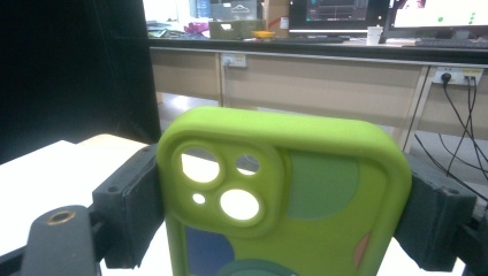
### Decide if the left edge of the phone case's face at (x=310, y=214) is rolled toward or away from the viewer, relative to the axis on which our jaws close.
Away

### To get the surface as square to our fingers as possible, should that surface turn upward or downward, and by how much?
Turn it up by 1°

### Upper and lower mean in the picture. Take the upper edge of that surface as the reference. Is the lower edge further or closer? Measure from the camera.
Further

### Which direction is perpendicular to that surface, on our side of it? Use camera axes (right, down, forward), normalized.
x=-0.15, y=0.33, z=-0.93

